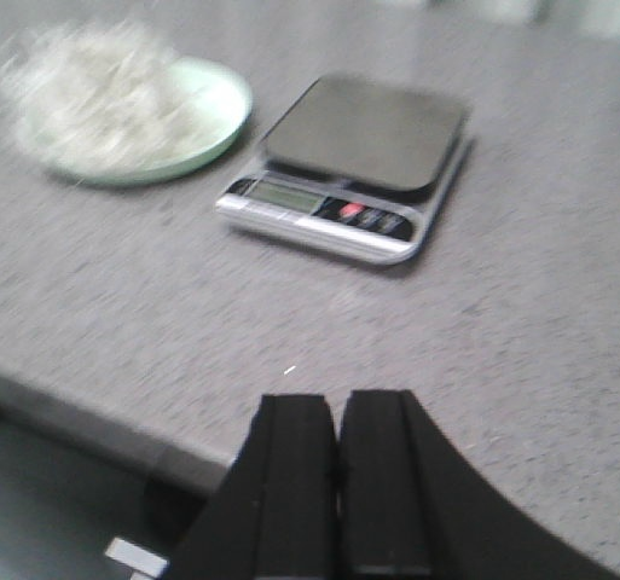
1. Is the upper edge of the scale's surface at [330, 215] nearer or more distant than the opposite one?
More distant
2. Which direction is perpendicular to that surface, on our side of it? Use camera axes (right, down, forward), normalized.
[-0.04, -0.63, -0.78]
